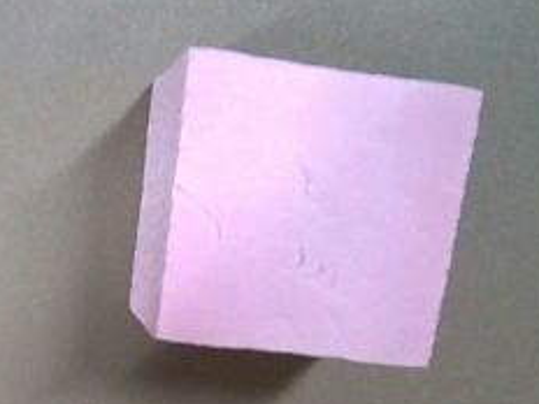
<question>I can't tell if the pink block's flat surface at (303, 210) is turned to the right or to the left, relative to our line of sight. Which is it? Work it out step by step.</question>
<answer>Normal (right, down, forward): (0.26, 0.00, -0.97)
Result: Right</answer>
